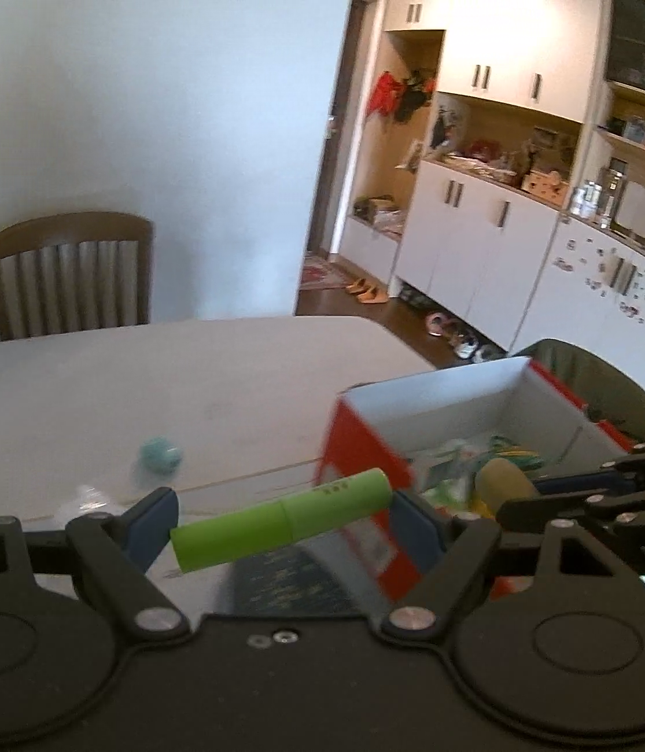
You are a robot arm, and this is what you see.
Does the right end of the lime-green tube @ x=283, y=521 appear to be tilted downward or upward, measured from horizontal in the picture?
upward

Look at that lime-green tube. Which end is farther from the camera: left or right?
the right end

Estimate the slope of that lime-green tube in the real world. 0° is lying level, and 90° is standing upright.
12°

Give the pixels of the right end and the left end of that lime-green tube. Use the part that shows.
x=389, y=485 and x=175, y=552

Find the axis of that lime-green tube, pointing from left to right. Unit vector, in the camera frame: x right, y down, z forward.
x=0.92, y=-0.23, z=0.32

